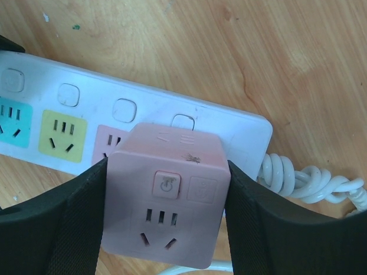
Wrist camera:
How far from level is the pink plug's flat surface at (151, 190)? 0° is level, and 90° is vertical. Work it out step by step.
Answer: Normal (right, down, forward): x=-0.03, y=0.17, z=-0.98
Up: x=-0.04, y=0.24, z=-0.97
Result: 4 degrees.
